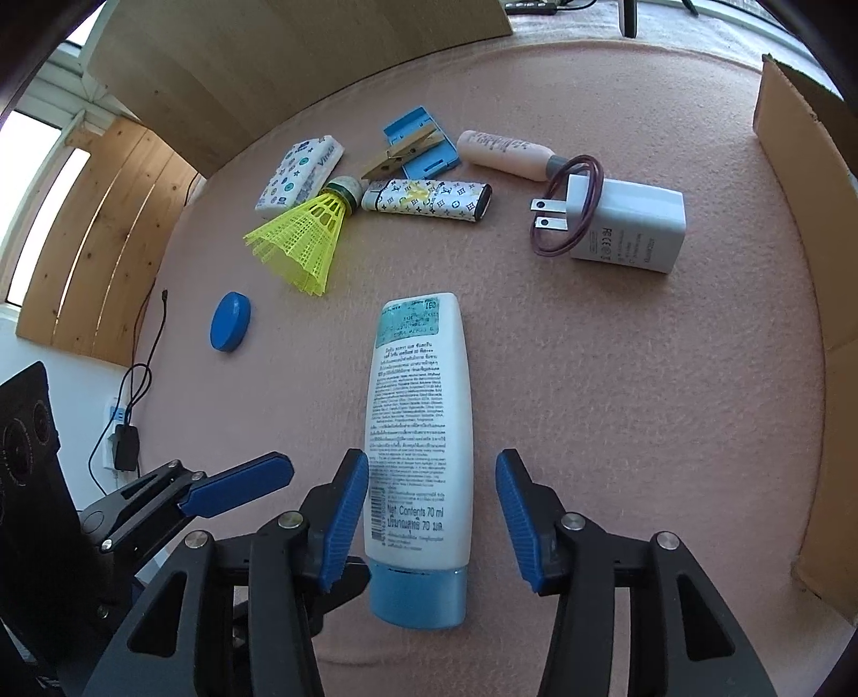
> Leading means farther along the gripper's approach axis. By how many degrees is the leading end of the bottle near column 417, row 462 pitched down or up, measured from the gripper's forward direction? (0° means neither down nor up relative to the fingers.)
59 degrees up.
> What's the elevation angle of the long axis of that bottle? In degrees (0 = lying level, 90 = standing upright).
3 degrees.
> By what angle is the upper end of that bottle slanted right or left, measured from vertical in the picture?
0 degrees.
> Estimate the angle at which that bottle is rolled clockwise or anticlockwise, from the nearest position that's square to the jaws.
1 degree anticlockwise.
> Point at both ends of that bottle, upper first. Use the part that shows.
column 417, row 292 and column 420, row 629
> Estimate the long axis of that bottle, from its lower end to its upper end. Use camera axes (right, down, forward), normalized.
(-0.01, -0.94, 0.34)
